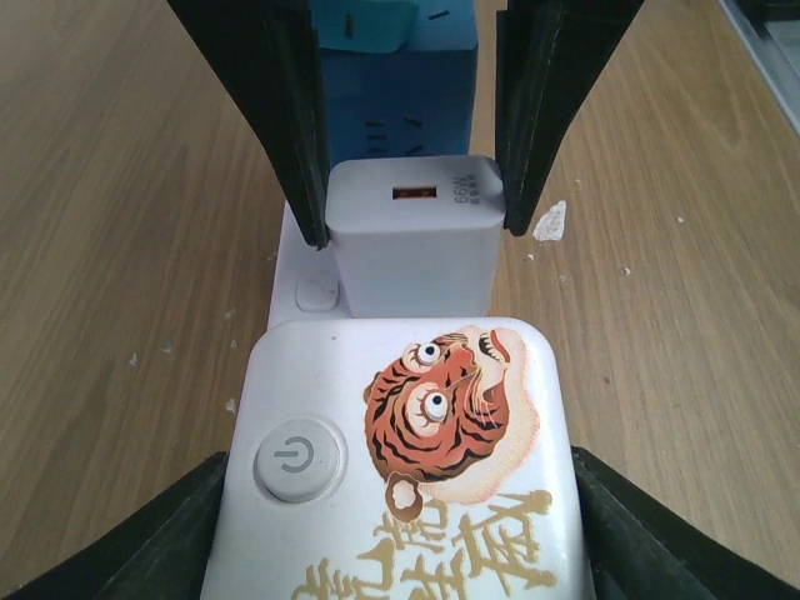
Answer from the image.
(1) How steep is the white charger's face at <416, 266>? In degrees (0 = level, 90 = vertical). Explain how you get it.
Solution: Normal (right, down, forward): x=0.00, y=0.85, z=-0.53
Up: x=-0.06, y=-0.54, z=-0.84
Result: 90 deg
